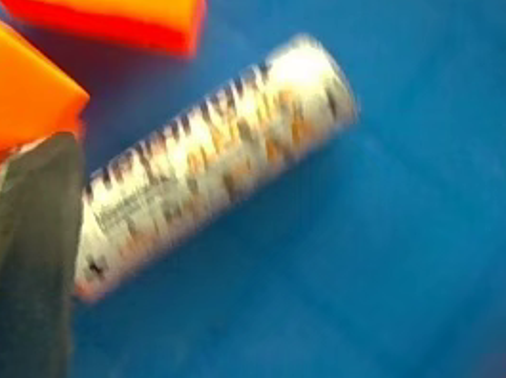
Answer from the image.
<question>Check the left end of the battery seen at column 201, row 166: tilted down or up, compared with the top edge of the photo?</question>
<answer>Down</answer>
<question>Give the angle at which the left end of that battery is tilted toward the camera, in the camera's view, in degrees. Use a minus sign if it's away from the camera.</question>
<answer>0</answer>
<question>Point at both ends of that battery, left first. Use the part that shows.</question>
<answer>column 59, row 266 and column 339, row 69</answer>
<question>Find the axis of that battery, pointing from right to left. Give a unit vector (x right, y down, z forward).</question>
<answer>[-0.82, 0.58, -0.04]</answer>
